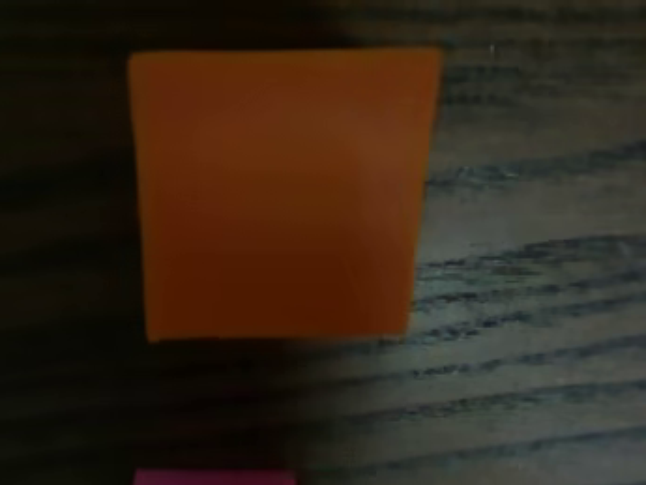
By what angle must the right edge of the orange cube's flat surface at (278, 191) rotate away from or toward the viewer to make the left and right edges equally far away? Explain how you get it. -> Normal (right, down, forward): [0.18, 0.25, -0.95]
Result: Turn it toward the viewer by 7°.
